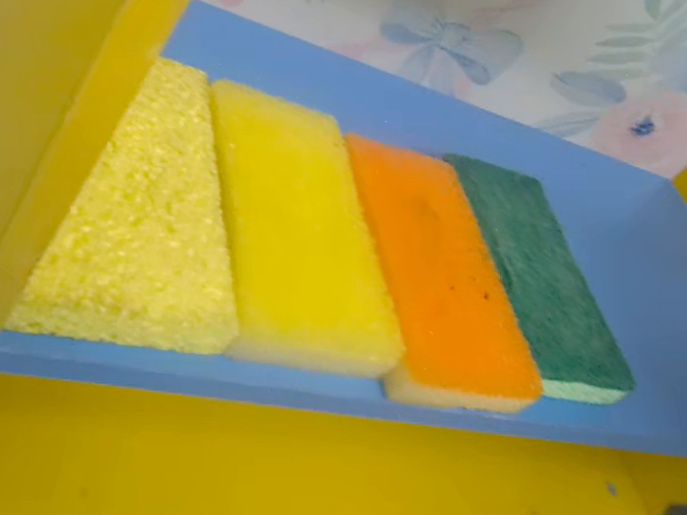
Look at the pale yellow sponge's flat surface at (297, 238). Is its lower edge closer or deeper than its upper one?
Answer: Closer
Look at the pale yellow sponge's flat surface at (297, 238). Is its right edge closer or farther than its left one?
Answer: Farther
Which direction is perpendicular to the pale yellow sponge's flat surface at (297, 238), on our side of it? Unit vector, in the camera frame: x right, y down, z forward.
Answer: (0.55, -0.54, -0.64)
